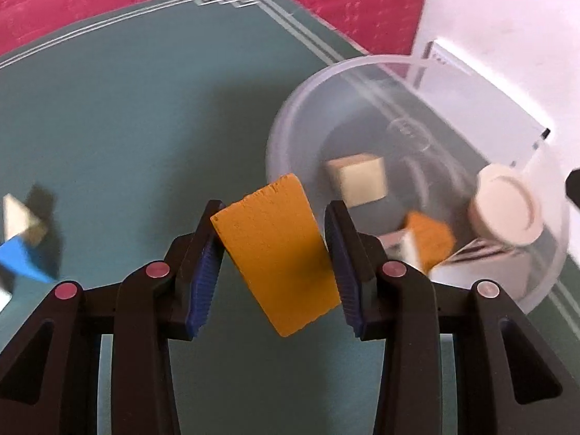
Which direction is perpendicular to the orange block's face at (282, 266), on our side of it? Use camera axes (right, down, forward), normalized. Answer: x=0.32, y=0.38, z=-0.87
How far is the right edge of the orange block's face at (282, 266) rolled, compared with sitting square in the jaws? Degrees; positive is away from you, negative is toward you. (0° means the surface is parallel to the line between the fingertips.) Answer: 16
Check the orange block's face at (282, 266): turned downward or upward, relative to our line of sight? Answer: Down.
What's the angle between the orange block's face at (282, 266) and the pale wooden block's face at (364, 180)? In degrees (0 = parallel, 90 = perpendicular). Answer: 7 deg.
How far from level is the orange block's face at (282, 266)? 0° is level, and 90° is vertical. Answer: 52 deg.
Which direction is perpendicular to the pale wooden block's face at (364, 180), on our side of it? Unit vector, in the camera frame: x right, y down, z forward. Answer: x=0.23, y=0.31, z=-0.92
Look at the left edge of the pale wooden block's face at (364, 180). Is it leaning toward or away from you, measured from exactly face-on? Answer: Toward.
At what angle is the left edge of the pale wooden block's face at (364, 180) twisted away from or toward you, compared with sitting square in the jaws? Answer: Toward by 11 deg.
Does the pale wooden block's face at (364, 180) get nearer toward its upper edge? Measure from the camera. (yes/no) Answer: Yes.
